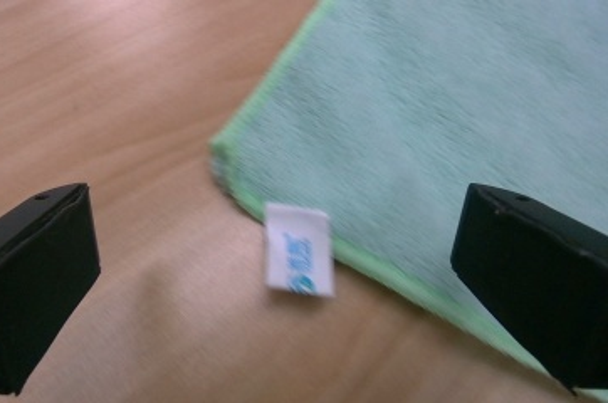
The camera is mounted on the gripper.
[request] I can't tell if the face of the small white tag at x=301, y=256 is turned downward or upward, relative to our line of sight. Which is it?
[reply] up
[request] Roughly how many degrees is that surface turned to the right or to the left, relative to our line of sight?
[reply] 9° right
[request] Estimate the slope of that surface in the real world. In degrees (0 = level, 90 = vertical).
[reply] 5°
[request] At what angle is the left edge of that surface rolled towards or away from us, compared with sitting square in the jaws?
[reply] 1° towards
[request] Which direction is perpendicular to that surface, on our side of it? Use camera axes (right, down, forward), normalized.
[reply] [0.15, -0.46, -0.87]
